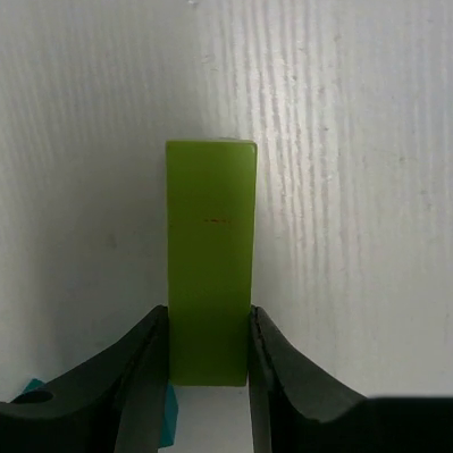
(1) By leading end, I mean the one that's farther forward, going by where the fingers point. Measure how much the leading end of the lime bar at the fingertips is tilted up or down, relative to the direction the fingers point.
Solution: 56 deg up
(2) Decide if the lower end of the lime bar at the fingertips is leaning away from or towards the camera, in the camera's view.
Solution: away
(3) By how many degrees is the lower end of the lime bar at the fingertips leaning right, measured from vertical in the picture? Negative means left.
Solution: 0
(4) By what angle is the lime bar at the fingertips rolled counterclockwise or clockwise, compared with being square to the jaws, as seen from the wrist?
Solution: 0 deg
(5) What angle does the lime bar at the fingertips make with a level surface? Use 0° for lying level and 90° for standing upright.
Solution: 2 deg
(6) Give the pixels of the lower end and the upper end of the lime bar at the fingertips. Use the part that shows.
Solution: (210, 385) and (210, 140)
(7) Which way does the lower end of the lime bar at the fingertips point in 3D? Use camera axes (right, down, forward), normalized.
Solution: [-0.01, 0.98, 0.20]
